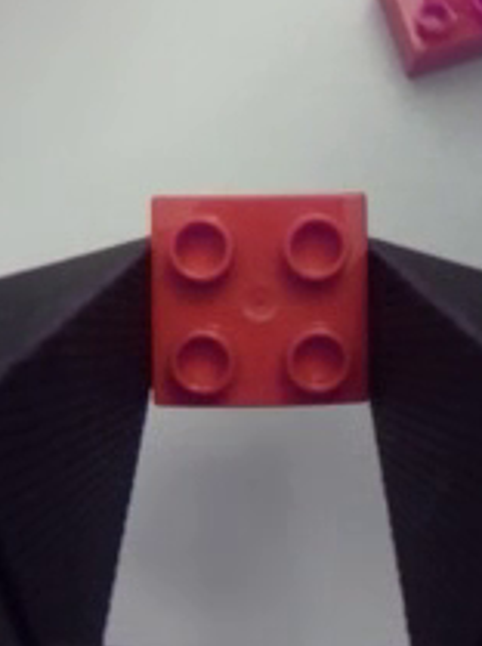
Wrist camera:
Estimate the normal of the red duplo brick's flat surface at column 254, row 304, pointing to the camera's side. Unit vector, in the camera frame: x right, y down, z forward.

[-0.02, 0.07, -1.00]

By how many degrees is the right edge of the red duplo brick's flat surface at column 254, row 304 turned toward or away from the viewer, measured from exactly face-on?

0°

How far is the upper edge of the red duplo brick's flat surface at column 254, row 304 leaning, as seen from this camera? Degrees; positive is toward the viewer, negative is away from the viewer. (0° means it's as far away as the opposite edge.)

3

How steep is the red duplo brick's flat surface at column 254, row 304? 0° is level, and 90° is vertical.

8°

